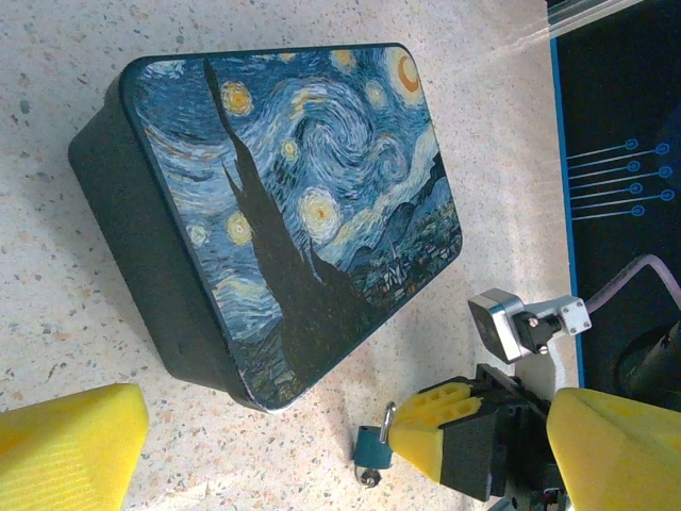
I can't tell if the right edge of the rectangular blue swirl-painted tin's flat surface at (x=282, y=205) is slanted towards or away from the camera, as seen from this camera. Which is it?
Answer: Away
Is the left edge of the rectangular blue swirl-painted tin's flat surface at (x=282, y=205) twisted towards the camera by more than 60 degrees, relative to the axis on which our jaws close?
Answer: No
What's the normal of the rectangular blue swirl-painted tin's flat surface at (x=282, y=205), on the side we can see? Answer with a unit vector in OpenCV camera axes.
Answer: [0.71, -0.08, -0.70]
